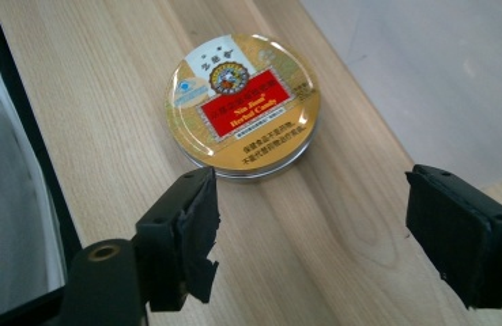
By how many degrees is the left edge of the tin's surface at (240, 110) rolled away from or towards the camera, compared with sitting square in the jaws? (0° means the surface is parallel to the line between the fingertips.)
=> 0°
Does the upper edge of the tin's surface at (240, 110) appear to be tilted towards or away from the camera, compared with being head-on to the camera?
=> Away
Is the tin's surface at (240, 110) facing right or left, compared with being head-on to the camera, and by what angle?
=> 8° left
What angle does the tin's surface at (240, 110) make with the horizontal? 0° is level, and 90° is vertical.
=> 0°
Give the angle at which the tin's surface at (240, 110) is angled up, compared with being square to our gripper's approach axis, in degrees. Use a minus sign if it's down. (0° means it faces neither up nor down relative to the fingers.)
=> 36
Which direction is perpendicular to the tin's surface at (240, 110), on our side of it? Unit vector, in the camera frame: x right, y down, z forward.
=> x=-0.10, y=-0.31, z=-0.94
